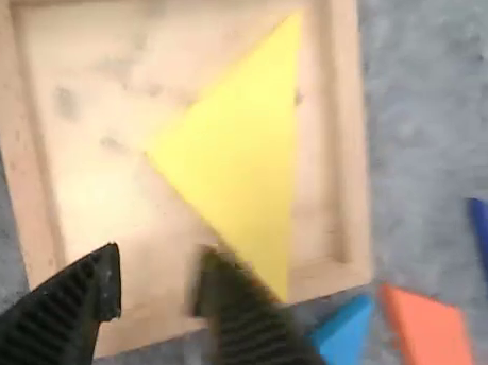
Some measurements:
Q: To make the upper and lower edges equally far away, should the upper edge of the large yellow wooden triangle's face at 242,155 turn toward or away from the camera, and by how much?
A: turn it 5 deg away from the camera
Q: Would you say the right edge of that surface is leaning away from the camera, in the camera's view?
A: yes
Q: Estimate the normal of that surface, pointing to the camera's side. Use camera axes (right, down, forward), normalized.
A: x=0.42, y=0.14, z=-0.90
